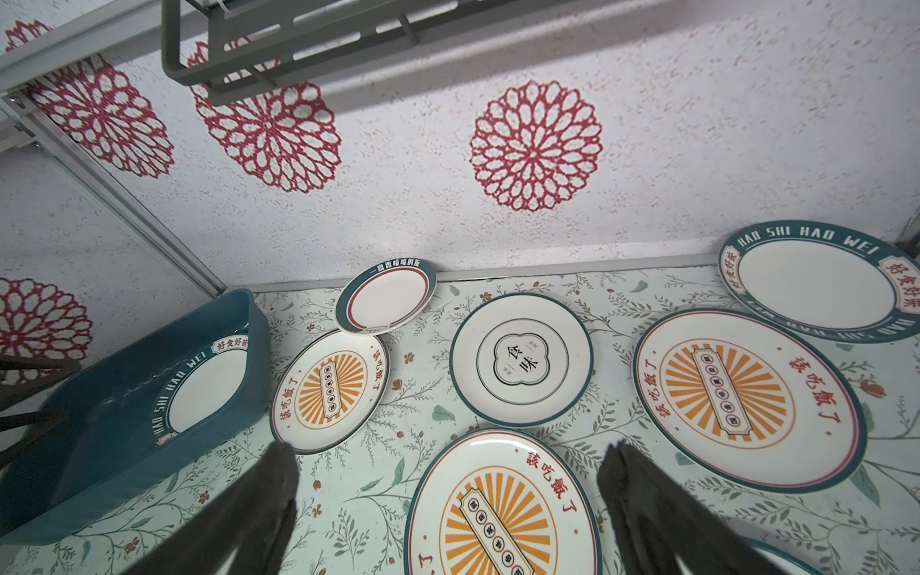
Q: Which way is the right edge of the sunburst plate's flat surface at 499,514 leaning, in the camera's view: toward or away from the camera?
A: Toward
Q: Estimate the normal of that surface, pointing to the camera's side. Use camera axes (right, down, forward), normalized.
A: x=-0.24, y=-0.64, z=-0.73
